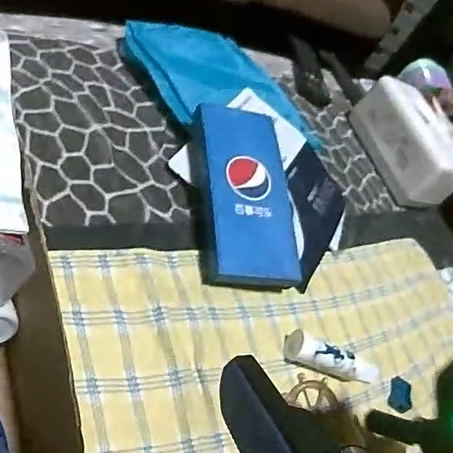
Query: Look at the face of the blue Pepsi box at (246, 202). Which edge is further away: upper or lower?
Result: the upper edge
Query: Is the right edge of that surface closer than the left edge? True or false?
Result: false
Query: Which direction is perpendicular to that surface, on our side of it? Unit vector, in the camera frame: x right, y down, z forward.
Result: (0.43, -0.41, -0.80)
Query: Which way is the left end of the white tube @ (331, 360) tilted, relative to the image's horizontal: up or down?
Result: up
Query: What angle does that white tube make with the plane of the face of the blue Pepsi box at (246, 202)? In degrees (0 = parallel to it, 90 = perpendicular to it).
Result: 6 degrees
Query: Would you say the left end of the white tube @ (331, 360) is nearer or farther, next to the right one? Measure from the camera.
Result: nearer
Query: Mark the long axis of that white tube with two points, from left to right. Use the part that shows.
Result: (283, 343) and (380, 376)
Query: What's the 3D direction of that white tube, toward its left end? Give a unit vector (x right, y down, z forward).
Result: (-0.85, -0.35, -0.39)
